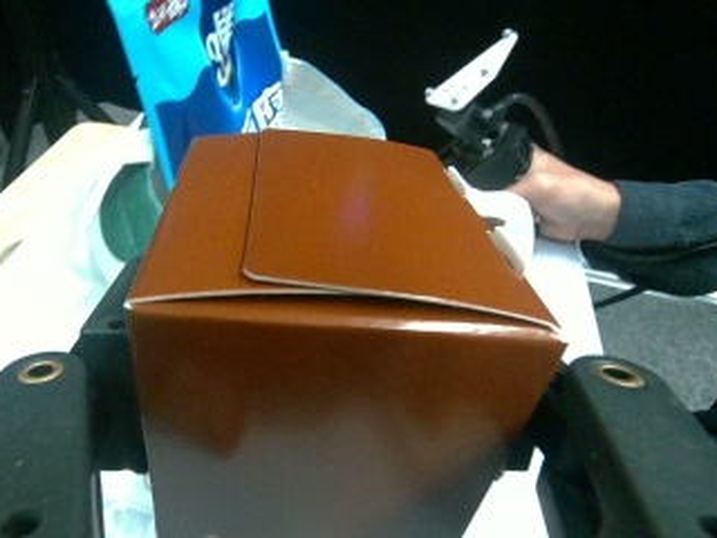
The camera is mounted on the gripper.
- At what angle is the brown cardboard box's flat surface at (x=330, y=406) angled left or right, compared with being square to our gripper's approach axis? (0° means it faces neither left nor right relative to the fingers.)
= 1 degree left
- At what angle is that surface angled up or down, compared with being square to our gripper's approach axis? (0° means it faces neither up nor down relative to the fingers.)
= 15 degrees down
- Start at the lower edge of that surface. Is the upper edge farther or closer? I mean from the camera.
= Closer
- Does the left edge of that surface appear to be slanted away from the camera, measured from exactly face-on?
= No
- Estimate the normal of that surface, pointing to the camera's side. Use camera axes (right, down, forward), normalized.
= x=0.16, y=0.53, z=-0.83
